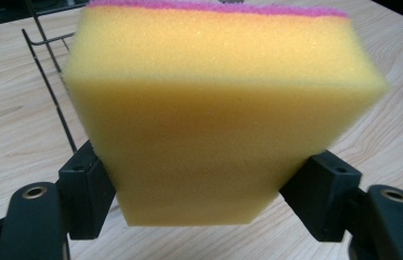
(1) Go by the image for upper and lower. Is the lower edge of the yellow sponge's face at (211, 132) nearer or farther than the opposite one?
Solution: Farther.
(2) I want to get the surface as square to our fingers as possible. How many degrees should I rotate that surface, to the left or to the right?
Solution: Turn it 1° to the left.
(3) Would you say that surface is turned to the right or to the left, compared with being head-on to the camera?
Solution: To the right.
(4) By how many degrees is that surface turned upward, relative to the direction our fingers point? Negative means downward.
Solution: -36
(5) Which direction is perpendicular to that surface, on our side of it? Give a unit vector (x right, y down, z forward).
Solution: (0.08, 0.80, -0.59)
